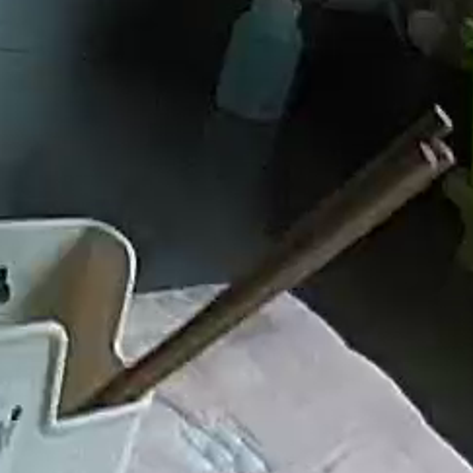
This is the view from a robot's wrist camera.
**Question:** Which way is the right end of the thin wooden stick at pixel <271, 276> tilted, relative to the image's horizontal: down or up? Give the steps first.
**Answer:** Ends: right <455, 127>; left <83, 423>
Result: up

